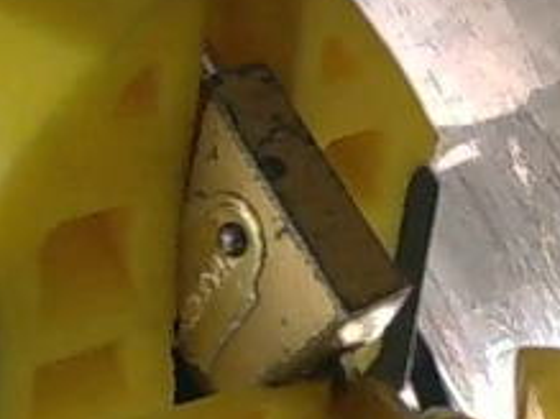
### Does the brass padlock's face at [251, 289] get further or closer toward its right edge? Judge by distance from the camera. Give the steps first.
Normal (right, down, forward): (-0.71, 0.28, -0.65)
Result: closer

